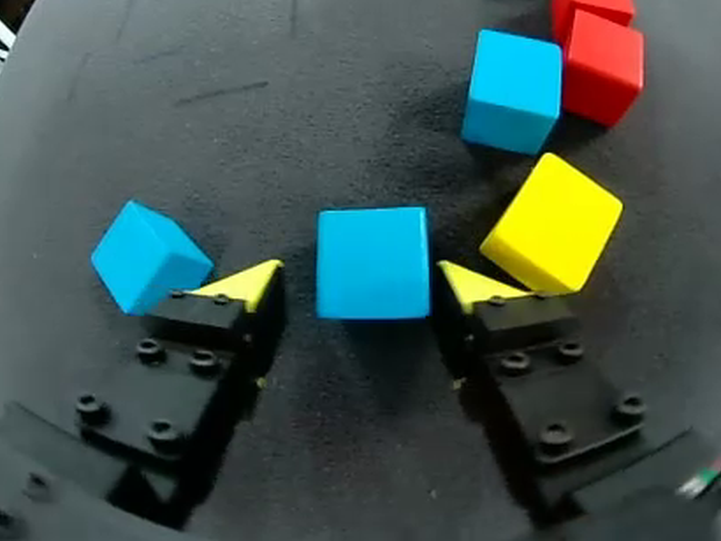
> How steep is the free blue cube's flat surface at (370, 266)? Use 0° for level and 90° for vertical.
1°.
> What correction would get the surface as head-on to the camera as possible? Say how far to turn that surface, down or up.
Turn it 5° down.
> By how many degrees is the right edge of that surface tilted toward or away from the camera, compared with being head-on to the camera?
7° toward the camera.
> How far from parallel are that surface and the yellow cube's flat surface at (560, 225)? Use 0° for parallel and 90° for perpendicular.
2°.
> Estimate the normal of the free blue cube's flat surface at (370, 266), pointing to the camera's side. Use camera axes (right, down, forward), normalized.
x=-0.14, y=-0.08, z=-0.99
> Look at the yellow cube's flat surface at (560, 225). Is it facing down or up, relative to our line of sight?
Up.
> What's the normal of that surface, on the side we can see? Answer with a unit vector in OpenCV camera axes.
x=-0.18, y=-0.09, z=-0.98
